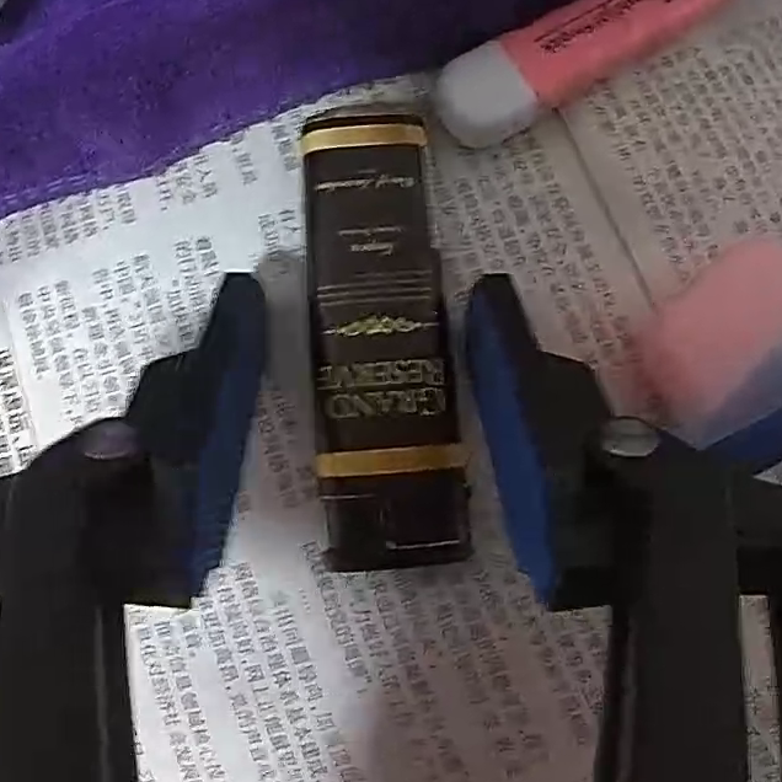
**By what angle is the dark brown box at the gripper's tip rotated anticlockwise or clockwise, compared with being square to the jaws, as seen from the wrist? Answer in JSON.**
{"direction": "anticlockwise", "degrees": 6}

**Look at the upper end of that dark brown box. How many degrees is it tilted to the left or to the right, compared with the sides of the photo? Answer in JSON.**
{"direction": "left", "degrees": 5}

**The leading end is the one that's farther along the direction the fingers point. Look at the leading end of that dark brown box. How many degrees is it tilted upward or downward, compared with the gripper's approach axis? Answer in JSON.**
{"direction": "up", "degrees": 49}

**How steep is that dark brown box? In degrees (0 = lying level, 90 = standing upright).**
0°

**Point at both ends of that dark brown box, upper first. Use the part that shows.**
(361,109) and (400,570)

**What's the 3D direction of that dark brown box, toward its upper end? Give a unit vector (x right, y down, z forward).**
(-0.09, -0.99, 0.06)

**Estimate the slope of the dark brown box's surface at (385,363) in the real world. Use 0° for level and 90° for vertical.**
1°

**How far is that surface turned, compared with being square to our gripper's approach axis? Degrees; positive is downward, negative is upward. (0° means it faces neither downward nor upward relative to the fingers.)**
-40

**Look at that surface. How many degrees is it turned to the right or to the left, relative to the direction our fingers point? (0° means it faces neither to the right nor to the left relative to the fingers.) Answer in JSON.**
{"direction": "left", "degrees": 3}

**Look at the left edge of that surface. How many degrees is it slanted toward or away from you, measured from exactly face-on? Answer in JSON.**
{"direction": "none", "degrees": 0}

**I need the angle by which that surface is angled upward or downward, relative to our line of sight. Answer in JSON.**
{"direction": "up", "degrees": 5}

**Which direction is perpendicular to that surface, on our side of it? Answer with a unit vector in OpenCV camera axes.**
(0.01, -0.06, -1.00)

